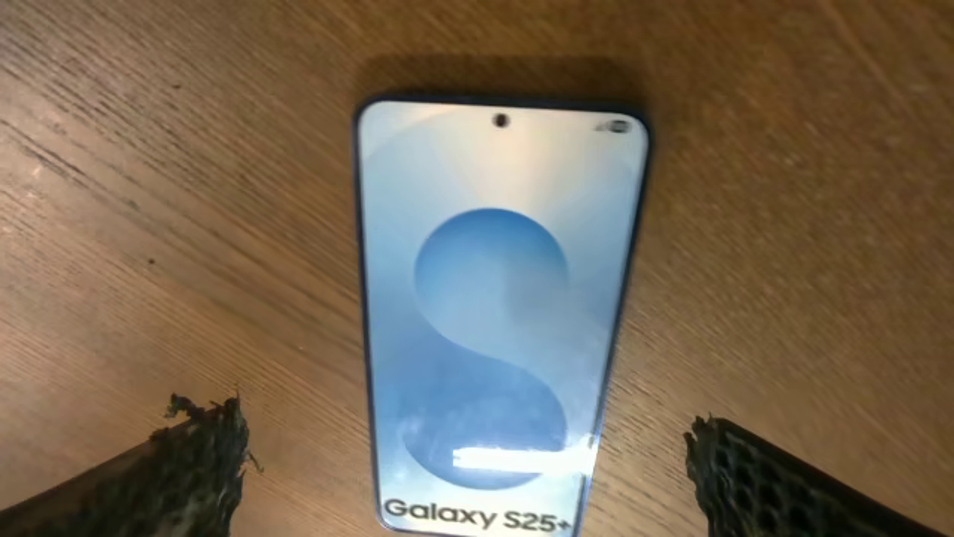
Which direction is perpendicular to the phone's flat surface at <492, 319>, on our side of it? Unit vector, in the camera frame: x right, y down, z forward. [-0.07, 0.37, -0.93]
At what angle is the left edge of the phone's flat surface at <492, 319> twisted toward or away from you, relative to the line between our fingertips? away from me by 4 degrees
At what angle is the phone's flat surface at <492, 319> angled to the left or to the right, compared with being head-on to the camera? to the left by 3 degrees
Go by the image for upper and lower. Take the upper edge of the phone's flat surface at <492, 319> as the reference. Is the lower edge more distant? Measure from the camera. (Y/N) Y
